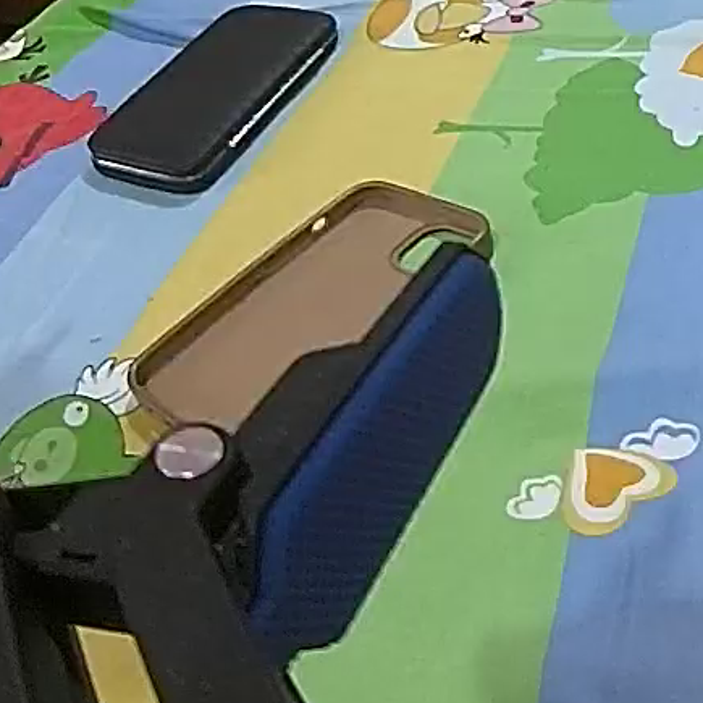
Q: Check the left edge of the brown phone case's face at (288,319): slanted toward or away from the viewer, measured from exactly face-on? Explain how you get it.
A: Normal (right, down, forward): x=-0.25, y=-0.72, z=-0.65
Result: Away from the viewer
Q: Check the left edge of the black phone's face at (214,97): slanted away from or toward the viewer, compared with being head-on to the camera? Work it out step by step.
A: Normal (right, down, forward): x=-0.24, y=-0.67, z=-0.70
Result: Away from the viewer
